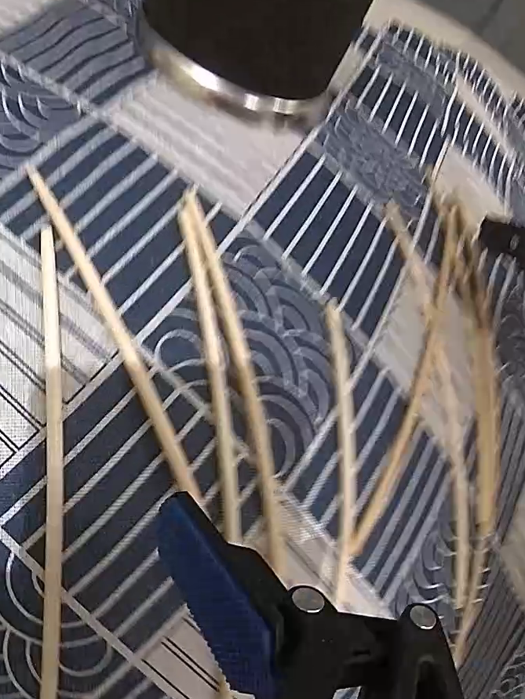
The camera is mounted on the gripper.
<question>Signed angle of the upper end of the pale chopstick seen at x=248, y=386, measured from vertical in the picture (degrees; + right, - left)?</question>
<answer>-13</answer>
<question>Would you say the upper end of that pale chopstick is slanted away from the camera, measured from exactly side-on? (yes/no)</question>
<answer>Yes.</answer>
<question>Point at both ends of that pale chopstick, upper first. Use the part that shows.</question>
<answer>x=189, y=200 and x=277, y=579</answer>
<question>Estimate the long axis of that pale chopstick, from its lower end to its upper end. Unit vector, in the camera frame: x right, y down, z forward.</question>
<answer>[-0.27, -0.94, 0.19]</answer>
